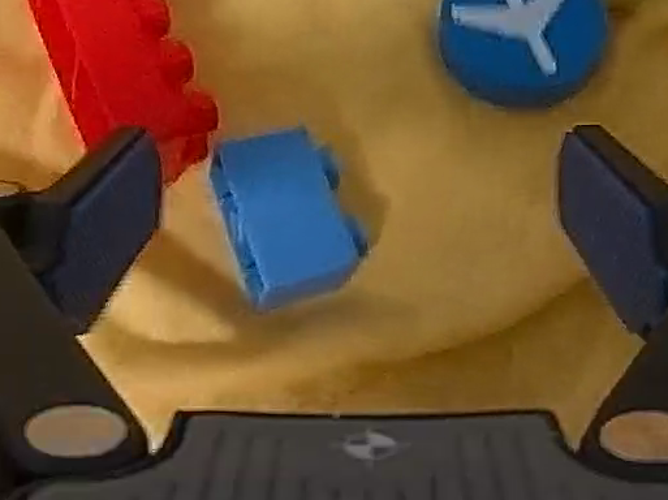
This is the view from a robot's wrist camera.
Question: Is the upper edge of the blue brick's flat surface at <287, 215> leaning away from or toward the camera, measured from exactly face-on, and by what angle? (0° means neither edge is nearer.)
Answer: Away by 22 deg

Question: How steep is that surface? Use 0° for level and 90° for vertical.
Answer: 2 deg

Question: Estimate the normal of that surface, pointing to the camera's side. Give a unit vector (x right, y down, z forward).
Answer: x=0.14, y=-0.34, z=-0.93

